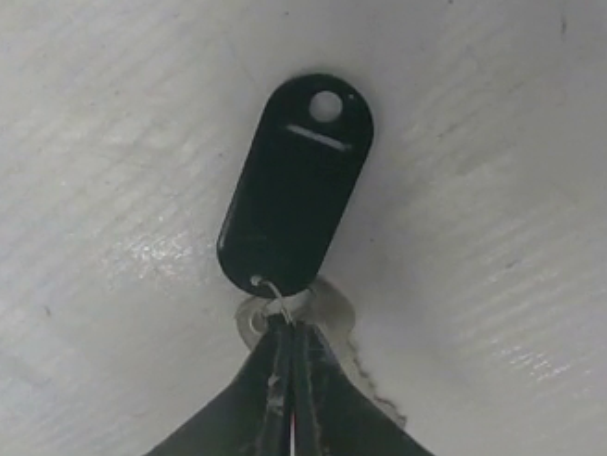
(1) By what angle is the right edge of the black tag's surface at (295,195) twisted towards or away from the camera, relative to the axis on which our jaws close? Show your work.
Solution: Normal (right, down, forward): [-0.02, 0.37, -0.93]
Line between the fingertips: [1.00, 0.00, 0.00]
Result: 1° towards
